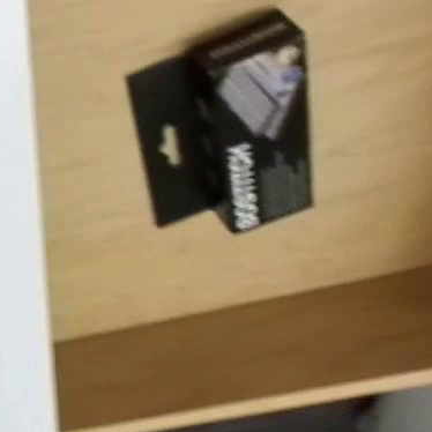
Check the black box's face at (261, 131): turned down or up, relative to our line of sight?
Down.
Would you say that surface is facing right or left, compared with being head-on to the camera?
Right.
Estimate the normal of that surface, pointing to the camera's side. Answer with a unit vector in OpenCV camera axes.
x=0.40, y=0.47, z=-0.79
